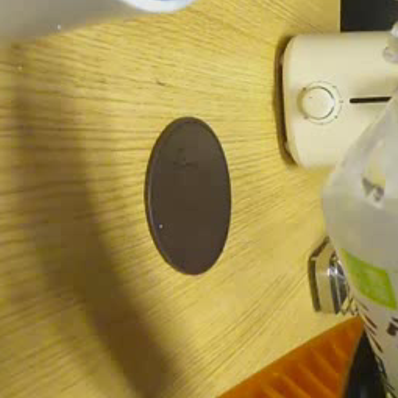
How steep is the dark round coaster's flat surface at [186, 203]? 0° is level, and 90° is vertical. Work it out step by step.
Normal (right, down, forward): [0.77, 0.06, -0.64]
Up: [0.79, 0.01, -0.61]
Result: 3 degrees
